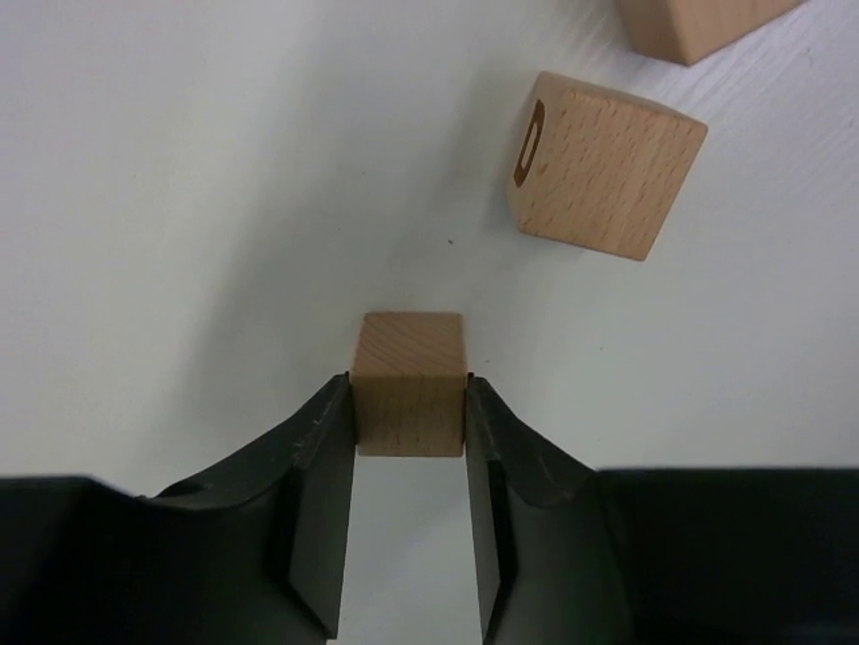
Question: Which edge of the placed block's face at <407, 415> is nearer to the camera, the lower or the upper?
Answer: Upper

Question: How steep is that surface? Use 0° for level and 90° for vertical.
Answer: 3 degrees

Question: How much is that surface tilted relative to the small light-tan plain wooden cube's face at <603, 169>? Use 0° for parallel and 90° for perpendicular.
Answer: 3 degrees

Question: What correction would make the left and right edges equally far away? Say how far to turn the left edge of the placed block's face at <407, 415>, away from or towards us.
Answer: Turn it 5 degrees towards us

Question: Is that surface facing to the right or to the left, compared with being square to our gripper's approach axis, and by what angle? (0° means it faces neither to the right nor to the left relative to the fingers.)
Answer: 2 degrees left

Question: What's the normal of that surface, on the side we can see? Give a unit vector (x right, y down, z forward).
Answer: x=-0.04, y=0.47, z=-0.88

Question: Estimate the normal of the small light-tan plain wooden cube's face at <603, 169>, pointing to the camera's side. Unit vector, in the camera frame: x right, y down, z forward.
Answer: x=-0.03, y=0.51, z=-0.86

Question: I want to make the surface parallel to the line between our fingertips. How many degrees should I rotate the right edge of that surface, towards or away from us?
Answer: Turn it 2 degrees away from us

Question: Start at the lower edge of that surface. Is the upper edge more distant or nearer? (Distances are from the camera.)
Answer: Nearer

